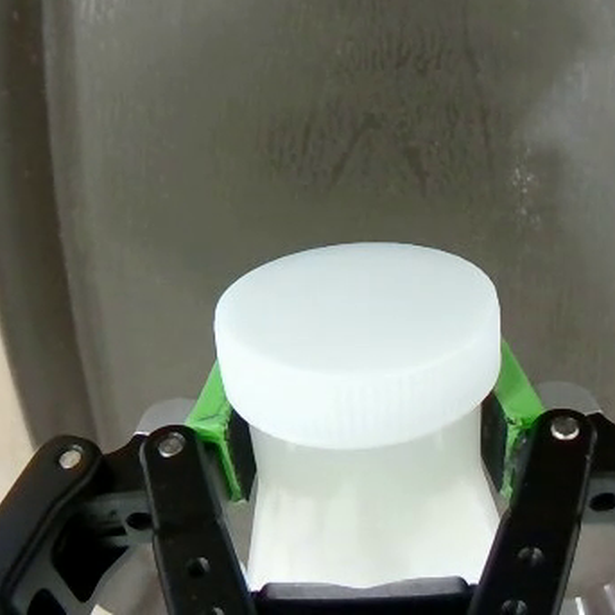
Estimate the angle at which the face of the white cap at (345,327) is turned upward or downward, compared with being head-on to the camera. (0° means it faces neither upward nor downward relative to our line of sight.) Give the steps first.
Normal (right, down, forward): [-0.12, -0.81, -0.57]
Result: 53° upward
